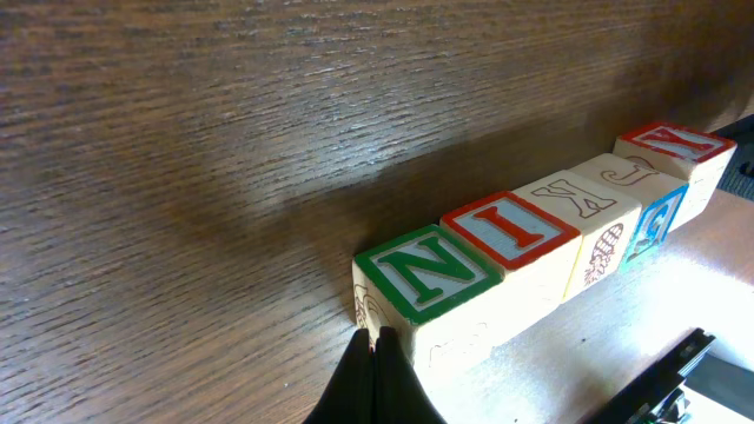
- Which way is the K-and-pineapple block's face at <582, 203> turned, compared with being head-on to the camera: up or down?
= Up
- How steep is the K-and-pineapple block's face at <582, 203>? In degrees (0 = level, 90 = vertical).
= 86 degrees
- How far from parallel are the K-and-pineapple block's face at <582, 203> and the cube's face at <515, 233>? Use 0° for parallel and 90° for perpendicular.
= 0 degrees
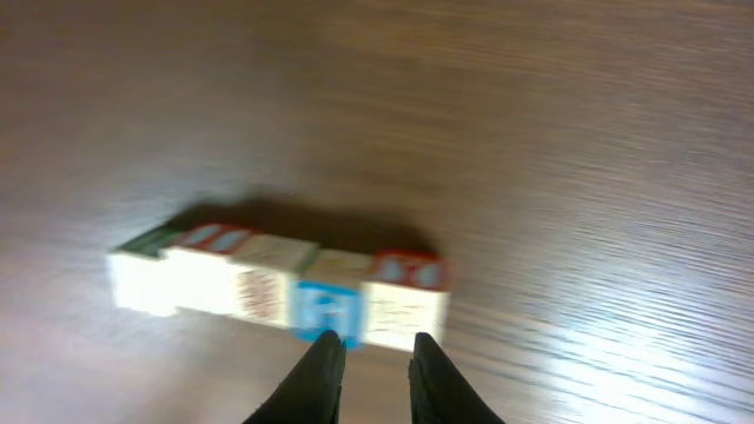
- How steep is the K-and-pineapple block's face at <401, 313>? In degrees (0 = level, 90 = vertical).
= 1 degree
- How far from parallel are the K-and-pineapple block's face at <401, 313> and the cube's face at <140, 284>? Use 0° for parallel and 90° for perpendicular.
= 2 degrees
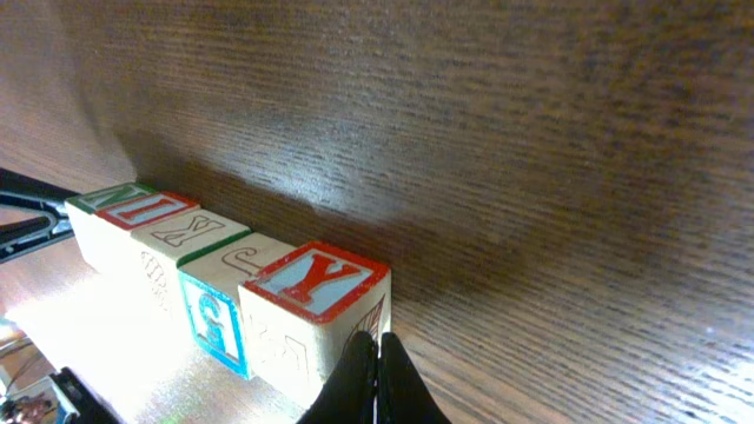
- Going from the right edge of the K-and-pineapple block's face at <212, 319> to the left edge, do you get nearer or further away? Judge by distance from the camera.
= Further away
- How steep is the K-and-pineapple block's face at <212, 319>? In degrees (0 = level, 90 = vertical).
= 2 degrees
